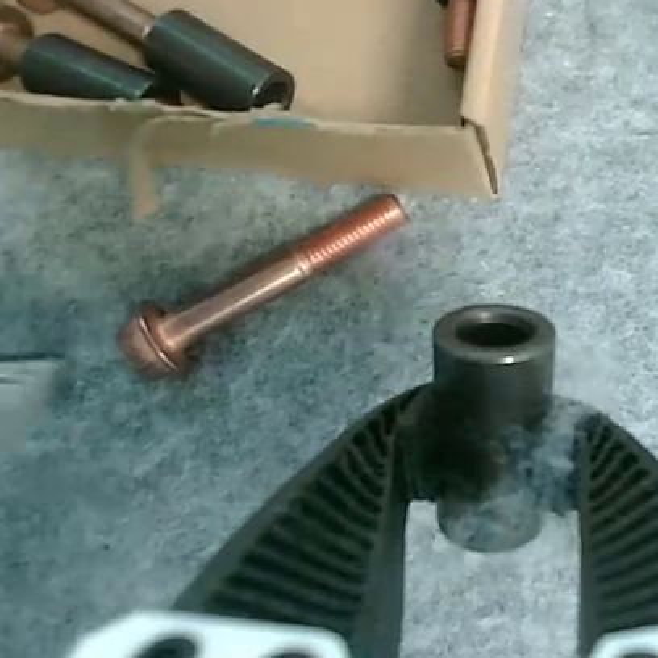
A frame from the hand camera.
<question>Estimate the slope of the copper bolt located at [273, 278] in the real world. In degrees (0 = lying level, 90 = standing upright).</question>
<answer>6 deg</answer>
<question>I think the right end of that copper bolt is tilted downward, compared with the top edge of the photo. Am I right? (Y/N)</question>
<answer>N</answer>
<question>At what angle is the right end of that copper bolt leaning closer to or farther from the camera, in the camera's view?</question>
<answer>8 deg closer to the camera</answer>
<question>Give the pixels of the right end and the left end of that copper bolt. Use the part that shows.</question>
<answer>[401, 206] and [128, 360]</answer>
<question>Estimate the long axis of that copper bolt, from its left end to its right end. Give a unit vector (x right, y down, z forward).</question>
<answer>(0.85, -0.51, -0.10)</answer>
